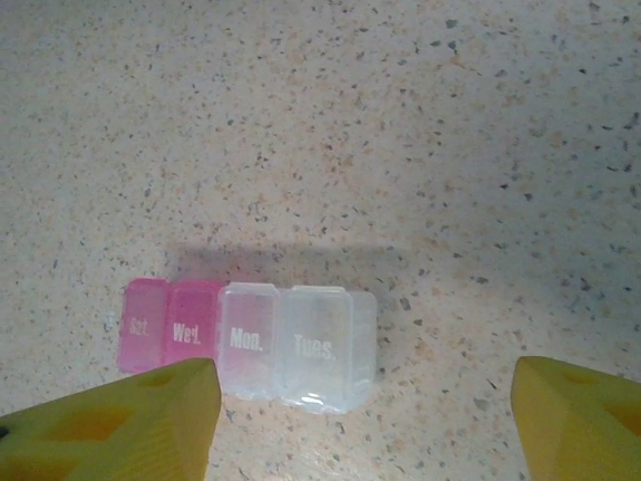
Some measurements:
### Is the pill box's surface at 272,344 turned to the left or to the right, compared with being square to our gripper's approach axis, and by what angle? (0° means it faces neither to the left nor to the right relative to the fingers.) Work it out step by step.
Normal (right, down, forward): [-0.50, -0.02, -0.87]
Fingers: [0.08, -0.49, 0.87]
Result: 28° to the left

